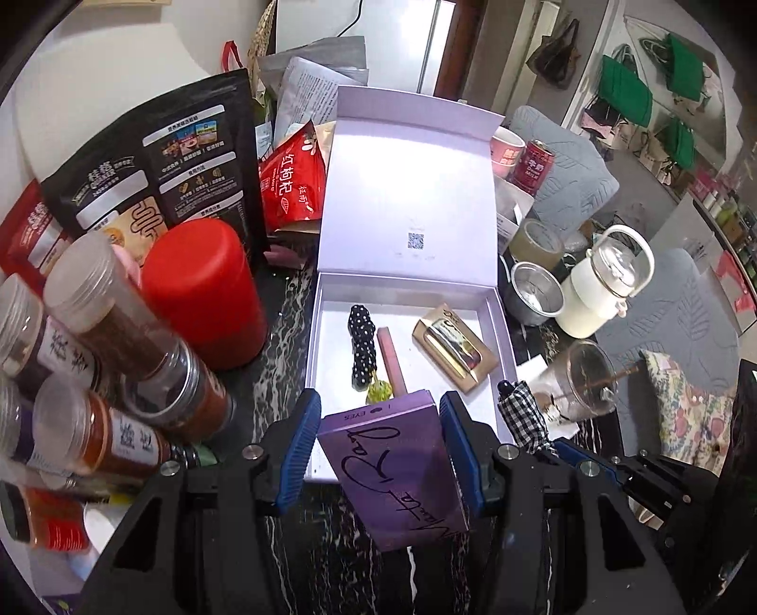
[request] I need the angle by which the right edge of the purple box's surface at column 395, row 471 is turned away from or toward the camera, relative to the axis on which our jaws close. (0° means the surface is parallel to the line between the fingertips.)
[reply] 0°
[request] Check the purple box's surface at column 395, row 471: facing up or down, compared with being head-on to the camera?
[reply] Down
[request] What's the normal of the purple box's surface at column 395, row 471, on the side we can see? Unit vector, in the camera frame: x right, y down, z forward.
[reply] x=0.01, y=0.14, z=-0.99
